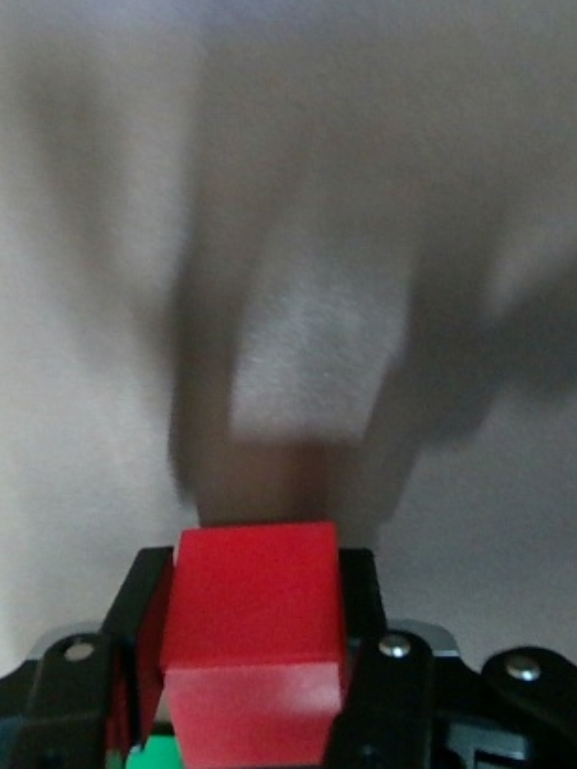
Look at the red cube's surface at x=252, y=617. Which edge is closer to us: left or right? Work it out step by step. Normal (right, down, forward): (-0.11, -0.74, -0.67)
Result: the right edge
